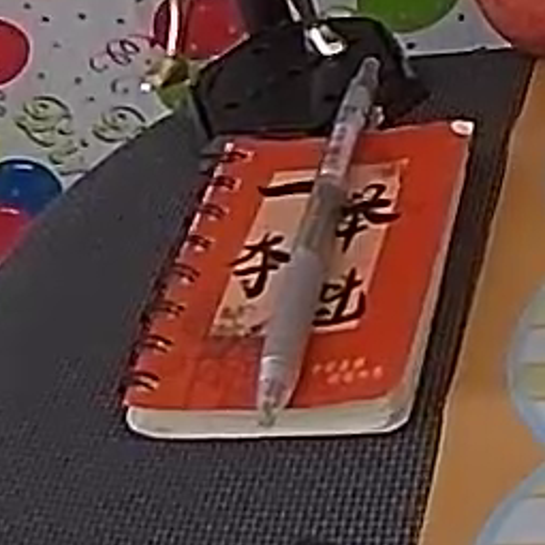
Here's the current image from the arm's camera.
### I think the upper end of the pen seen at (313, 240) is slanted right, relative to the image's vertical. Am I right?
yes

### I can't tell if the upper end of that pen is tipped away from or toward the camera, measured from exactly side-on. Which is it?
away

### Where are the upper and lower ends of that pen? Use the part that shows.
(370, 59) and (264, 422)

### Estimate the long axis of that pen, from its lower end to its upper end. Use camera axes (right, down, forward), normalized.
[0.23, -0.72, 0.65]

